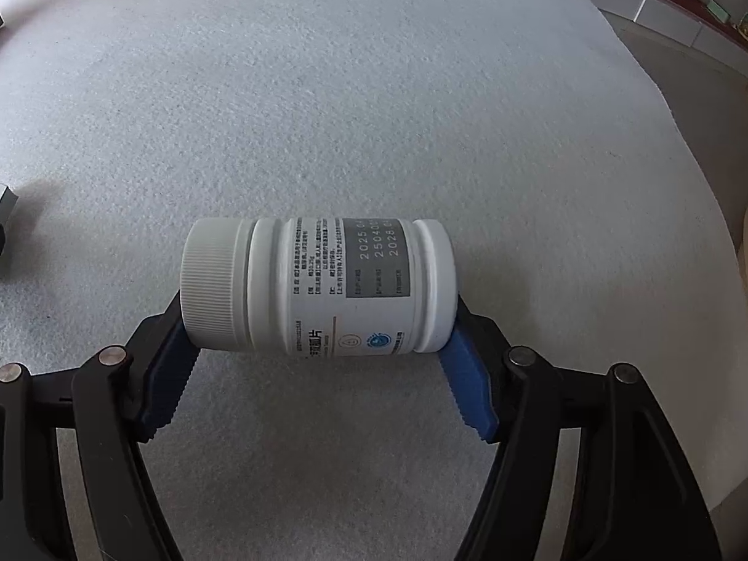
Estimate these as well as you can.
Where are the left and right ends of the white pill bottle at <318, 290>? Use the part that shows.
<180, 284> and <456, 286>
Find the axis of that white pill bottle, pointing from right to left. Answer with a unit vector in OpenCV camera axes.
[-0.99, 0.01, -0.17]
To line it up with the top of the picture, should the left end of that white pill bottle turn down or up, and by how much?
0°
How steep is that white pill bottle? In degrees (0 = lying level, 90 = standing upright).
1°
